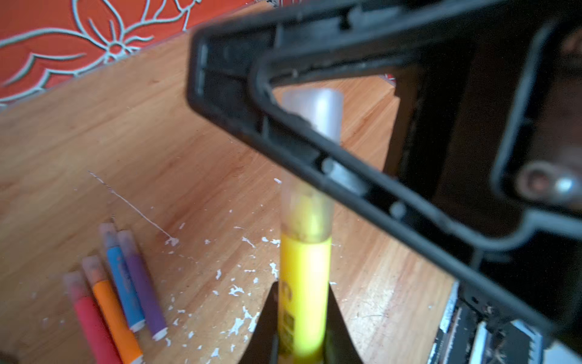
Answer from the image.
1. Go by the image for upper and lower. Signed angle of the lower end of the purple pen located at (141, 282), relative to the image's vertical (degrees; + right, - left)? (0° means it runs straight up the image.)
20
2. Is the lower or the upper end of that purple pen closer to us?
Lower.
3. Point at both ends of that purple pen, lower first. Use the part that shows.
(162, 338) and (122, 230)
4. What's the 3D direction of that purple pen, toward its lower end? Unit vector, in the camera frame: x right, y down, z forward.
(0.59, 0.75, -0.31)
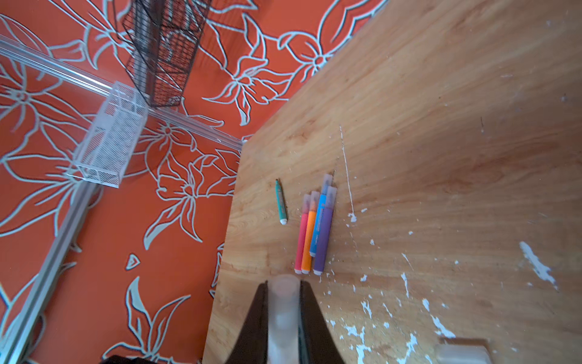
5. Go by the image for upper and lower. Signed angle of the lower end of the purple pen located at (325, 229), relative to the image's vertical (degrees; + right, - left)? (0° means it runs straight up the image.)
-9
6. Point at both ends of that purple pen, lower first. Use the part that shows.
(317, 275) and (332, 186)
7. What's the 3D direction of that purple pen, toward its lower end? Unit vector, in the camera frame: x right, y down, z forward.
(-0.21, 0.96, -0.19)
